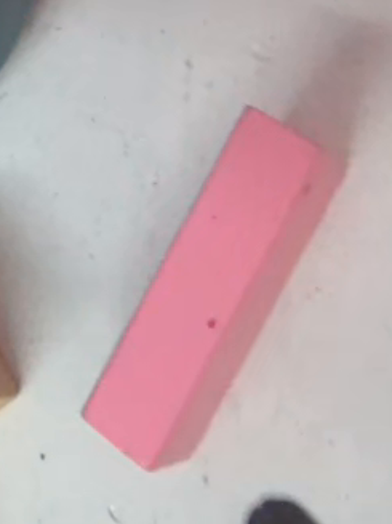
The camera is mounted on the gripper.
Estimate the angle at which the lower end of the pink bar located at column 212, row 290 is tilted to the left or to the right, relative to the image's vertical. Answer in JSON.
{"direction": "left", "degrees": 27}

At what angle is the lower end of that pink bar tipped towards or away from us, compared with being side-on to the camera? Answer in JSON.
{"direction": "away", "degrees": 7}

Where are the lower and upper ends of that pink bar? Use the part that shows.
column 129, row 456 and column 292, row 129

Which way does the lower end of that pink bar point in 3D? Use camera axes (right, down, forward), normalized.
[-0.48, 0.87, 0.10]

